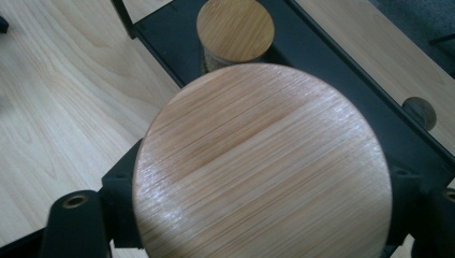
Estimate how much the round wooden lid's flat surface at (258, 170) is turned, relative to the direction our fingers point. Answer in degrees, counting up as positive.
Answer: 26
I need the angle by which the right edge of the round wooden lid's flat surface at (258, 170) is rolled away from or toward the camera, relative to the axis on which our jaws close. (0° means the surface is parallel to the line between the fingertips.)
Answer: away from the camera by 1 degree
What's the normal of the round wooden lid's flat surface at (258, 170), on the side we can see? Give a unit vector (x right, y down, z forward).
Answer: (0.03, -0.14, -0.99)
